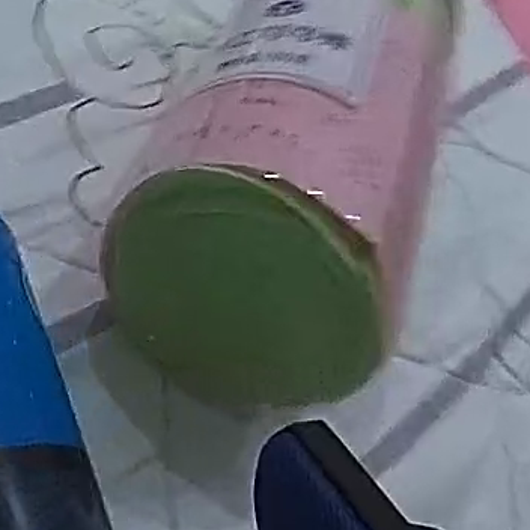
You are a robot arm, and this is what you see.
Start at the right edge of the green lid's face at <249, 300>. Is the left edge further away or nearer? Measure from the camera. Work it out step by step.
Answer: Normal (right, down, forward): [-0.29, 0.64, -0.71]
Result: further away
